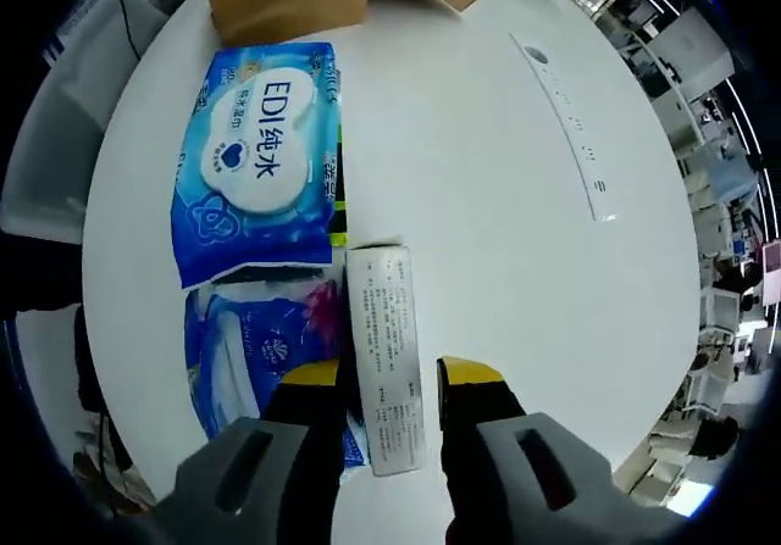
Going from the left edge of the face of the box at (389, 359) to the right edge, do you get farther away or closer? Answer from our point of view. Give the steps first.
Normal (right, down, forward): [0.21, -0.05, -0.98]
Result: farther away
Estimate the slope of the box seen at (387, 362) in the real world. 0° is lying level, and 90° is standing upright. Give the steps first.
Ends: lower (401, 474); upper (375, 246)
Axis, upper to lower (right, down, forward): [0.10, 0.99, -0.03]
Up: [0.15, -0.06, -0.99]
Result: 1°
